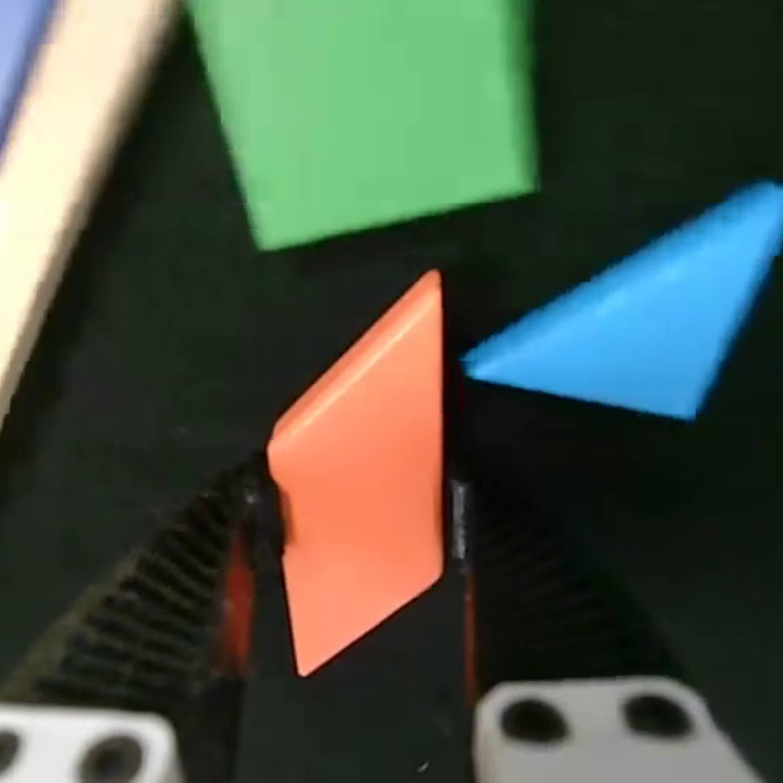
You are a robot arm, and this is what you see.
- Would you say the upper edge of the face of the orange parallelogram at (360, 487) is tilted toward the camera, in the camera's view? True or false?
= True
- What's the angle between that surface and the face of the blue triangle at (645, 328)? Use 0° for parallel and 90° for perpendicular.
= 2°
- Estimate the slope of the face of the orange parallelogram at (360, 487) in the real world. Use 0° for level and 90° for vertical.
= 3°
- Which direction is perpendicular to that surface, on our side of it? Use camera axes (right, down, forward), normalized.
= x=0.02, y=0.48, z=-0.87
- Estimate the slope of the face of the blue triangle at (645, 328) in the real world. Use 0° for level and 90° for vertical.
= 1°
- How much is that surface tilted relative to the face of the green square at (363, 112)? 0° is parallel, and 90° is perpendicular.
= 0°
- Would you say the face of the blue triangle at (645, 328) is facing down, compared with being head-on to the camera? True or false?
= True
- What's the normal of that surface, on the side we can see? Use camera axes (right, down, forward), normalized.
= x=0.01, y=0.45, z=-0.89
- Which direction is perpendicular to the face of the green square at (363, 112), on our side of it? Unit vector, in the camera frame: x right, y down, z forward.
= x=0.01, y=0.46, z=-0.89
